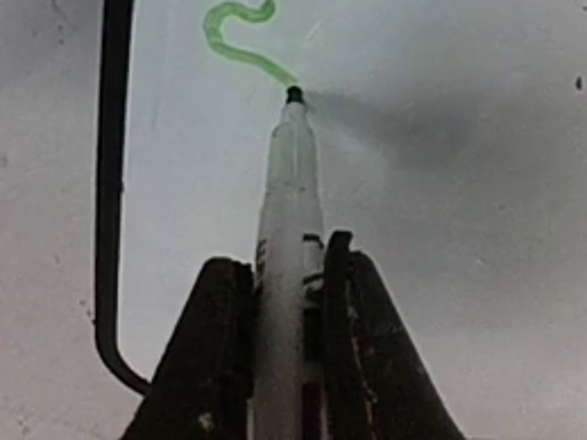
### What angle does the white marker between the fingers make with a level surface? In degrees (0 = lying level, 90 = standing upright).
36 degrees

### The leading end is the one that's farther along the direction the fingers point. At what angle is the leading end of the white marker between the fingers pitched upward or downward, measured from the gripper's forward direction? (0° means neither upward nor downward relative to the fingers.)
15 degrees down

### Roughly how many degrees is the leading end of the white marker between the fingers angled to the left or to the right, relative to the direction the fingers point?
2 degrees right

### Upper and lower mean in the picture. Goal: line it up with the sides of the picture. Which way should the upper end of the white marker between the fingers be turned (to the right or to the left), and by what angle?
turn it 2 degrees left

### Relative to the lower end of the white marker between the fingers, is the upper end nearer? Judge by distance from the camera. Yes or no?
no

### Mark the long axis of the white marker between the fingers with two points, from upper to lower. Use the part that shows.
(295,87) and (280,439)

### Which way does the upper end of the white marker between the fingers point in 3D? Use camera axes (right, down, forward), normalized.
[0.02, -0.58, 0.82]

